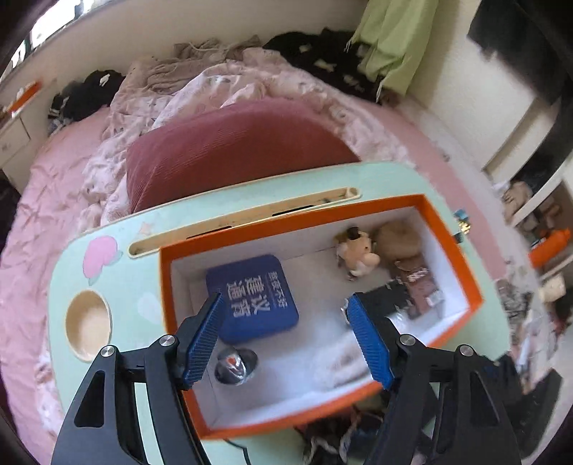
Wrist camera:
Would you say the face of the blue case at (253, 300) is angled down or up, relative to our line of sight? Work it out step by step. Normal (right, down, forward): (0.15, -0.48, -0.86)
Result: up
